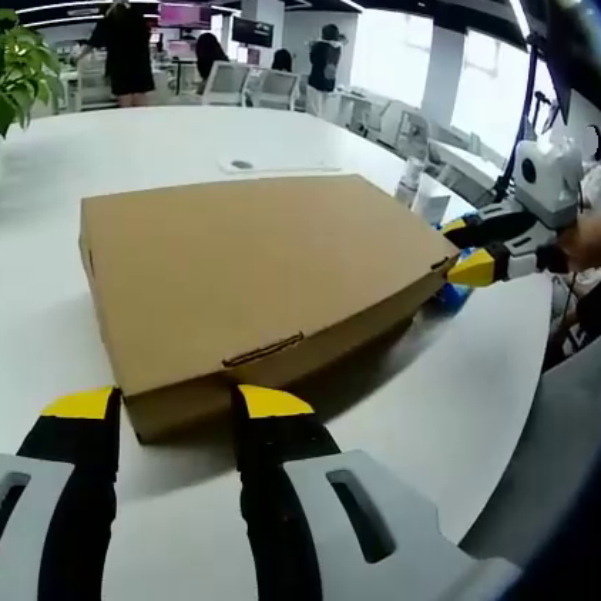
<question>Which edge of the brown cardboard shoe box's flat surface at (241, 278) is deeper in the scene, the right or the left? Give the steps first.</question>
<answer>Normal (right, down, forward): x=0.31, y=-0.67, z=-0.67
Result: right</answer>
